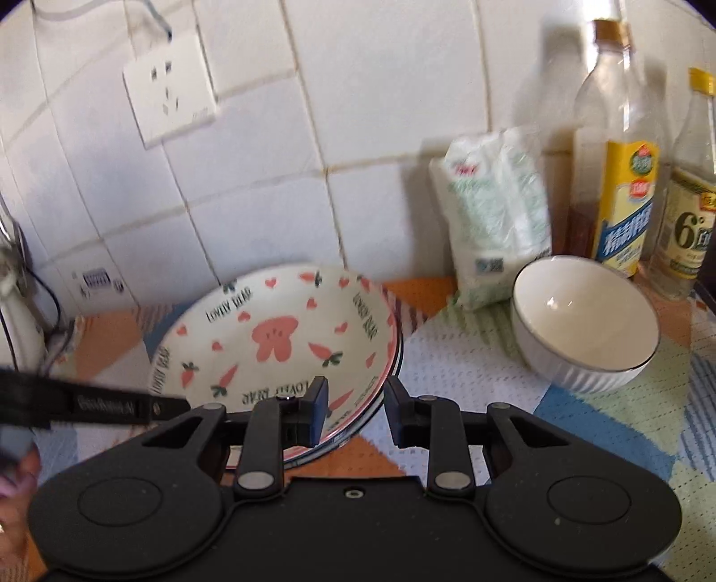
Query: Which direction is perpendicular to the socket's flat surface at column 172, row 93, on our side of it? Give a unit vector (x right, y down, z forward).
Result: (-0.04, 0.61, -0.80)
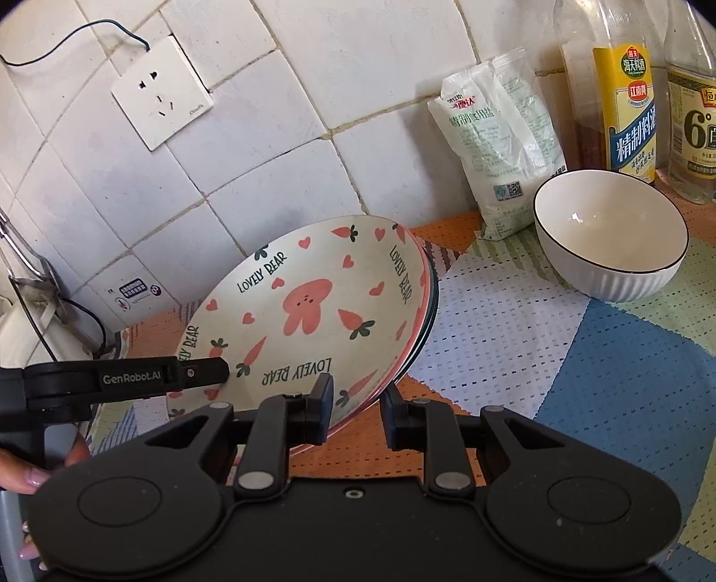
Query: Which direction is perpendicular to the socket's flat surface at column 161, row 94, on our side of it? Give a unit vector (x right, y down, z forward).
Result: (-0.01, 0.68, -0.73)
